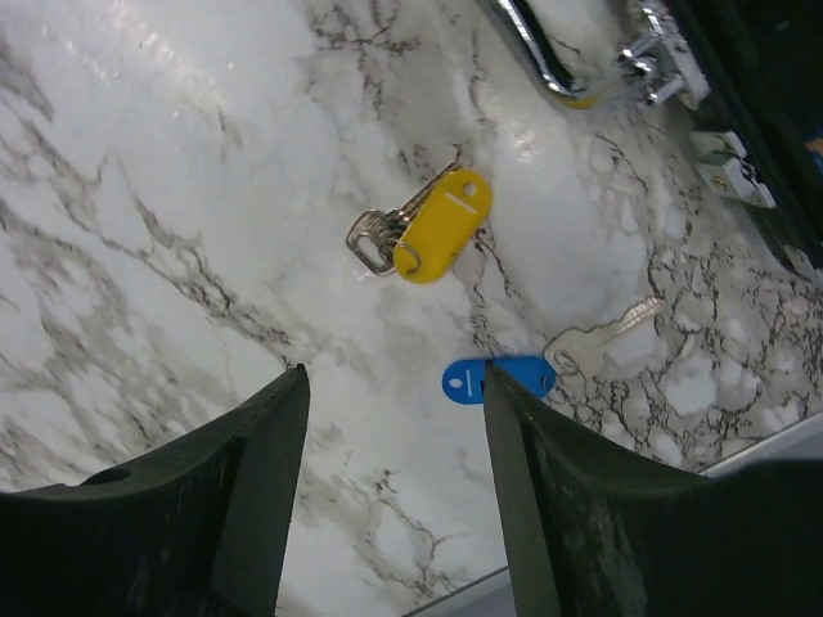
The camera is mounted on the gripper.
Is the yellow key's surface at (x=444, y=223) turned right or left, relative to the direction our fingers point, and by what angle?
0 degrees
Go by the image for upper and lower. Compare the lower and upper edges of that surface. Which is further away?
lower
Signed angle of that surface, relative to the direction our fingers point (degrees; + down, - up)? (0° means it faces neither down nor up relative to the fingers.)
-28
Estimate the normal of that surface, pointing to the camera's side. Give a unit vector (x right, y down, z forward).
x=0.00, y=0.37, z=-0.93
